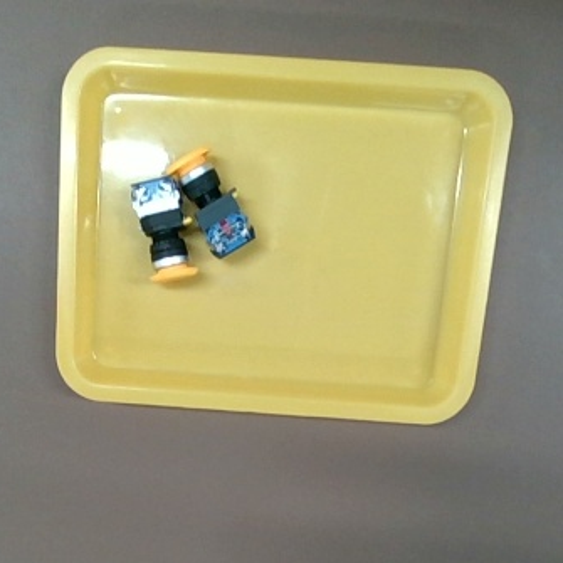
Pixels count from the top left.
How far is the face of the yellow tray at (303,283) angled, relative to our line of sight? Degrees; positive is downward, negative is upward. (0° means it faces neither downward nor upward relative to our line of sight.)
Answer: 1
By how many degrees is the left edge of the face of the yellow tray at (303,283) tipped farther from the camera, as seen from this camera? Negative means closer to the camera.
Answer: -6
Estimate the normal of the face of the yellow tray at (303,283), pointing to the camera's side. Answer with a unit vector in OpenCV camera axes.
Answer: (0.07, 0.01, -1.00)
